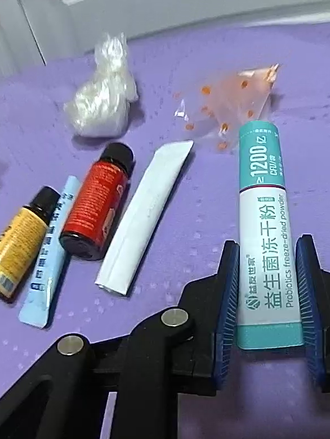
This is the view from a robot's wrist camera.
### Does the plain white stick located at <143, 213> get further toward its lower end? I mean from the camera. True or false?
False.

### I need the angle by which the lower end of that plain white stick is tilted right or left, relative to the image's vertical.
Left by 24 degrees.

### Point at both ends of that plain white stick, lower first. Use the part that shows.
<111, 293> and <180, 135>

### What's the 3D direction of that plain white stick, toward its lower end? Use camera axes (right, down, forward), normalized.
x=-0.34, y=0.83, z=-0.44

